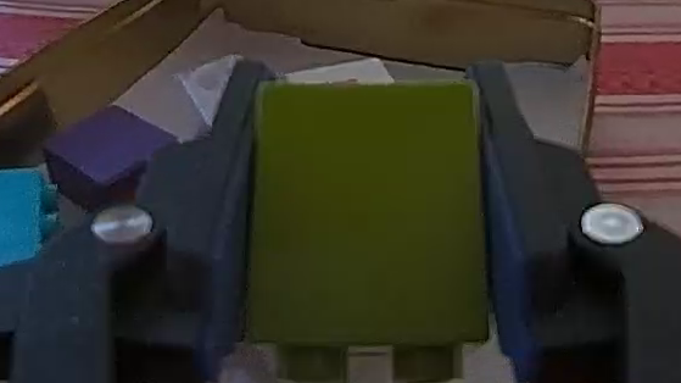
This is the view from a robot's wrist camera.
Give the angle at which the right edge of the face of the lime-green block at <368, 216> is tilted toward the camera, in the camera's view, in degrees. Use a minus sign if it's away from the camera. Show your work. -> Normal (right, down, forward): [-0.04, -0.23, -0.97]
Result: 0
